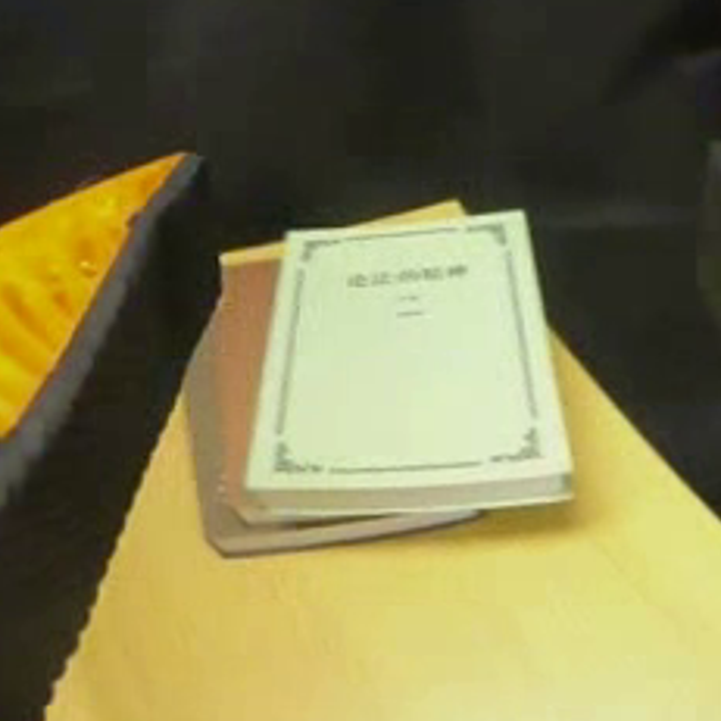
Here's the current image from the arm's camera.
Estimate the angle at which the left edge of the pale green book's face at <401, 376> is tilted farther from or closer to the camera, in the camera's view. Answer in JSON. {"direction": "farther", "degrees": 14}
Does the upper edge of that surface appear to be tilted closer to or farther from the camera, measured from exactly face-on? farther
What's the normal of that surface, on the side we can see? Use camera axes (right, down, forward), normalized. [-0.23, -0.51, -0.83]
